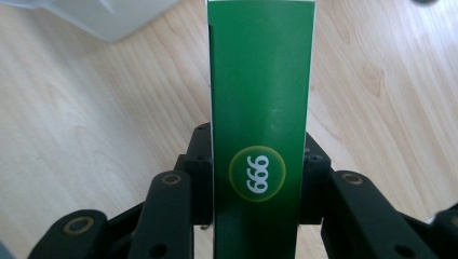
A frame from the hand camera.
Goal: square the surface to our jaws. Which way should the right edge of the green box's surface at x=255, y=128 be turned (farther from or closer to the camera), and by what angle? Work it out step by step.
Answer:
Normal (right, down, forward): (-0.02, 0.23, -0.97)
Line between the fingertips: (1.00, 0.01, 0.01)
Result: Turn it farther from the camera by 2 degrees
